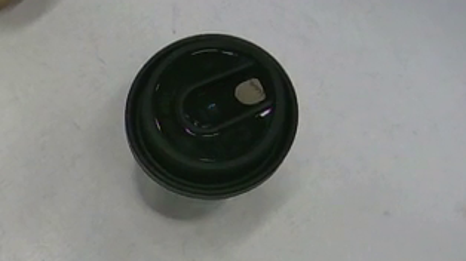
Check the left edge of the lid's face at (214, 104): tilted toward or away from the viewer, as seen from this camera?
toward
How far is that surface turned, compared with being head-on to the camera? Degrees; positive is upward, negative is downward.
25
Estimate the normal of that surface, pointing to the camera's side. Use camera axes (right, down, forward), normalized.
[0.21, -0.37, -0.90]
